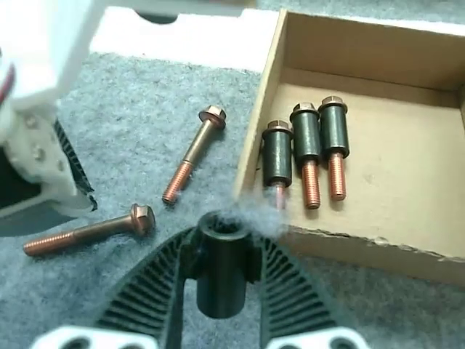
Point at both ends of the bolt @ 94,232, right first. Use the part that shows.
154,216 and 23,251
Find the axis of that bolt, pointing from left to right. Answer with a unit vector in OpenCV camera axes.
x=0.96, y=-0.26, z=-0.01
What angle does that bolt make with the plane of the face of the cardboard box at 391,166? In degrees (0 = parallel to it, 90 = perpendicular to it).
6 degrees
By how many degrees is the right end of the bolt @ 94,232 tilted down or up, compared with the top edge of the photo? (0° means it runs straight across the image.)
15 degrees up
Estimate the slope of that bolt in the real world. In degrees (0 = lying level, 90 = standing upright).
7 degrees
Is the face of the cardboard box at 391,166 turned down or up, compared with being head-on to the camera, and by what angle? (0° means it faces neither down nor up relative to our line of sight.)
33 degrees up
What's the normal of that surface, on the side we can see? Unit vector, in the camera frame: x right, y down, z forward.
x=-0.03, y=-0.48, z=-0.87
